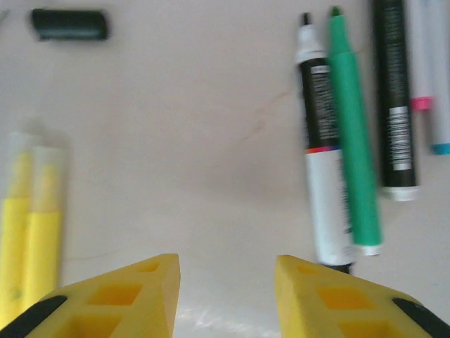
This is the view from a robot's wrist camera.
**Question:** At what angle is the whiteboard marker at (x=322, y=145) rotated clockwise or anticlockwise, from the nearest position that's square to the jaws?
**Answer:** Anticlockwise by 8 degrees.

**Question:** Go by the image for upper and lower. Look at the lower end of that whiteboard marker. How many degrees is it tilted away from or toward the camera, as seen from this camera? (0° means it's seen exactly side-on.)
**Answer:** 0 degrees.

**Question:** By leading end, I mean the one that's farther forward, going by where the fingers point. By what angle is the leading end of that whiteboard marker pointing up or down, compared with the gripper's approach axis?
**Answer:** Up by 66 degrees.

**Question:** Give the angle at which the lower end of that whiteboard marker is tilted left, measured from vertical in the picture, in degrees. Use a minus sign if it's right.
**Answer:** -7

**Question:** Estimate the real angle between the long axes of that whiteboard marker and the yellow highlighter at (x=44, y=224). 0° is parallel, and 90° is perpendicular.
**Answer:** 11 degrees.

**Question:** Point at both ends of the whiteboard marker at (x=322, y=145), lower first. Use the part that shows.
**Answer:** (x=336, y=272) and (x=307, y=13)

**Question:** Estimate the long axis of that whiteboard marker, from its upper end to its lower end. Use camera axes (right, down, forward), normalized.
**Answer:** (0.13, 0.99, 0.05)

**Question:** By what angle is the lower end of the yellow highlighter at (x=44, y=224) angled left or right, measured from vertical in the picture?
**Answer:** Left by 4 degrees.

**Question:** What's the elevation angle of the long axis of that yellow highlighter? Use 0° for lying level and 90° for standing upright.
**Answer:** 4 degrees.

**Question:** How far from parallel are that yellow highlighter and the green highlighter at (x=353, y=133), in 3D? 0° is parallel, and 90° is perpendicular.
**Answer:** 10 degrees.

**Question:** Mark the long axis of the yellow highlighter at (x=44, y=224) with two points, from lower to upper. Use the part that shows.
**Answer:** (x=38, y=308) and (x=49, y=147)

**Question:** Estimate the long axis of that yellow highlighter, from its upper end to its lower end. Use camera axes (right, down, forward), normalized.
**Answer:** (-0.04, 1.00, -0.04)

